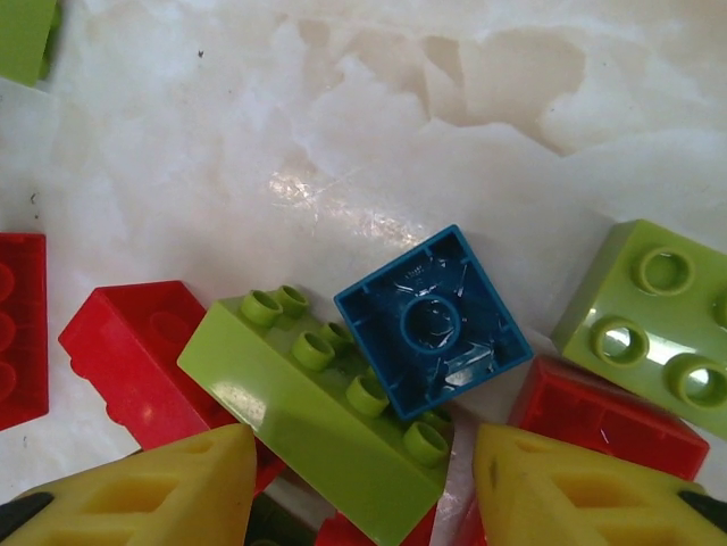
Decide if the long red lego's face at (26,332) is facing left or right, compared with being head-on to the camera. Right
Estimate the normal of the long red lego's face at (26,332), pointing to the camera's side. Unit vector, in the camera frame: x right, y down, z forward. [0.94, 0.04, -0.35]
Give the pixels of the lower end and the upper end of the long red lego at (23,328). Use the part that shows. (24,425) and (21,233)
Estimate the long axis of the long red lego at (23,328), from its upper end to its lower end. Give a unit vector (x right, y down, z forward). [-0.03, 1.00, 0.04]
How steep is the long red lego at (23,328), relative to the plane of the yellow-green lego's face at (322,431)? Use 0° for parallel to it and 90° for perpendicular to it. 1°
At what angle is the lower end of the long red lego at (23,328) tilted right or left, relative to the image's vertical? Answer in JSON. {"direction": "right", "degrees": 1}
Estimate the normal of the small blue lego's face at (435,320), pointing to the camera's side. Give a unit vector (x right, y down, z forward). [-0.19, 0.01, -0.98]
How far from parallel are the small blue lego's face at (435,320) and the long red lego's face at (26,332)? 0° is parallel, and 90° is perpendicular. 81°
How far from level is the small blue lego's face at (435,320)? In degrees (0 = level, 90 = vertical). 5°
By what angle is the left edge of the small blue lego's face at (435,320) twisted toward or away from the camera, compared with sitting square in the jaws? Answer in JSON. {"direction": "away", "degrees": 11}
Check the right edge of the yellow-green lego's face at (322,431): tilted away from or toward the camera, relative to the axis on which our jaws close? Toward
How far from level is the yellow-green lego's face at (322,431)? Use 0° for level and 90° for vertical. 2°
